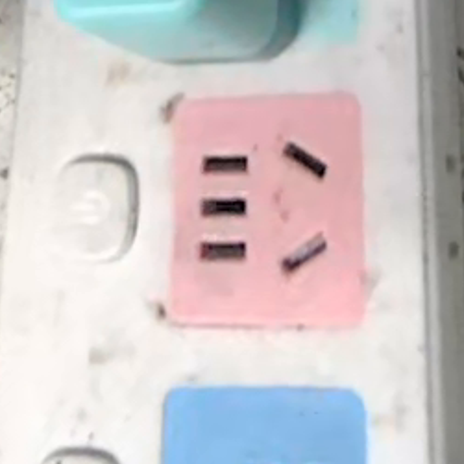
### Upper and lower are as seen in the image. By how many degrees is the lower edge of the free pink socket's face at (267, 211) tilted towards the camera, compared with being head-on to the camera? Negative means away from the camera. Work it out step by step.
Normal (right, down, forward): [-0.33, -0.01, -0.94]
Result: 1

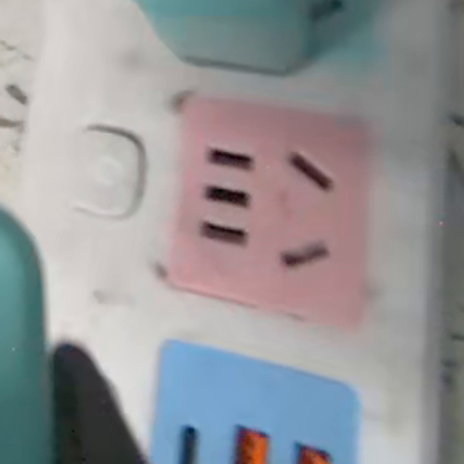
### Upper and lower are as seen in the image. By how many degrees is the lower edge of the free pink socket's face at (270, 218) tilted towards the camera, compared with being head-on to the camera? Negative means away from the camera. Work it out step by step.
Normal (right, down, forward): [-0.13, -0.04, -0.99]
Result: 3

